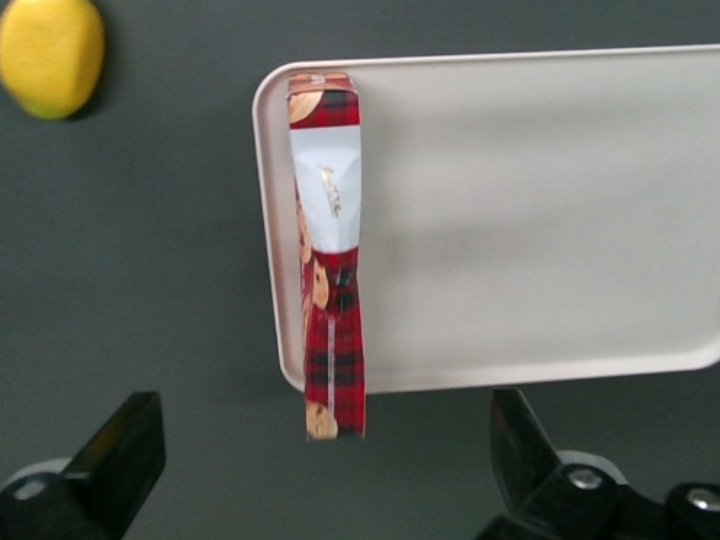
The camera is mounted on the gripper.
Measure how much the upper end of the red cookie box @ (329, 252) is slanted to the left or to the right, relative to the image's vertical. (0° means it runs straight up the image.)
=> 2 degrees left
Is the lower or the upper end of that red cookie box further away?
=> lower
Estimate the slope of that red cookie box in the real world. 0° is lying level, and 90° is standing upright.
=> 4 degrees
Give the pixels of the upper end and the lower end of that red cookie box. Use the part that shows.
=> (322, 74) and (336, 438)
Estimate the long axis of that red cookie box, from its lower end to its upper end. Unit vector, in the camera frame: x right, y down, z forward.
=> [-0.02, -0.94, -0.35]
